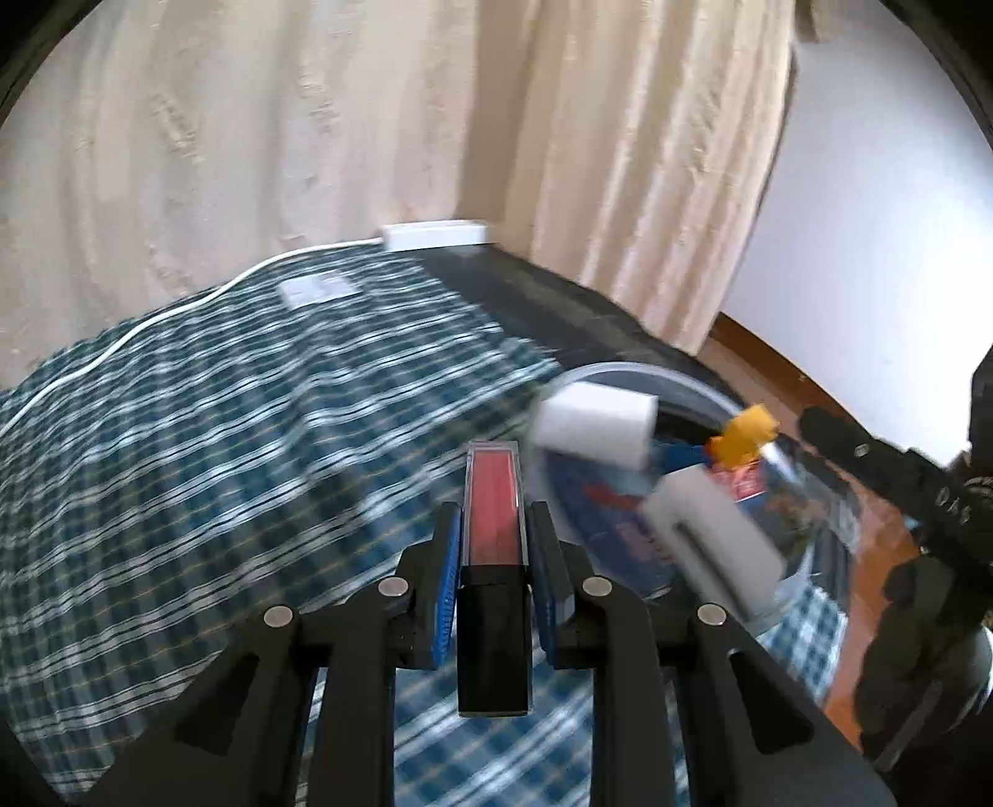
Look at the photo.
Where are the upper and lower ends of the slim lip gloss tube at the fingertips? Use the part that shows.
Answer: x=495, y=442 and x=493, y=716
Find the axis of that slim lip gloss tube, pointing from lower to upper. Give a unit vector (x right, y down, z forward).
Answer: x=0.00, y=-0.63, z=0.78
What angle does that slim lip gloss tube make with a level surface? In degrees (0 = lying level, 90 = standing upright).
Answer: 3°.
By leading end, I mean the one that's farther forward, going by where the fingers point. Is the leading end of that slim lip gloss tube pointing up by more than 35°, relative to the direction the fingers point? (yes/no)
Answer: No.
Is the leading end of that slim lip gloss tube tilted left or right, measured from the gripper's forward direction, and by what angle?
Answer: Right by 1°.
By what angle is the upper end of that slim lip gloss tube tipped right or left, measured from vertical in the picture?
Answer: 0°.
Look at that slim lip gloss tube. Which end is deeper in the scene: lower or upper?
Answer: The upper end.
